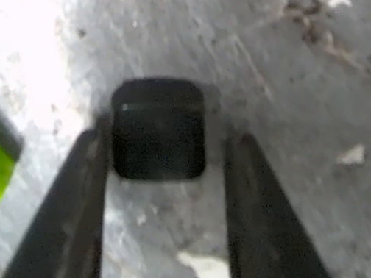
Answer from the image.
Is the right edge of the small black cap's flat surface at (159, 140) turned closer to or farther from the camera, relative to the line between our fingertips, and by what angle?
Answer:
closer by 1°
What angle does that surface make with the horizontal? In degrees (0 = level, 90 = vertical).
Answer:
3°
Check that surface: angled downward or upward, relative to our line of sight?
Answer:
down
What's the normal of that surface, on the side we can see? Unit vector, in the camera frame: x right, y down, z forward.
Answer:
x=-0.01, y=0.60, z=-0.80
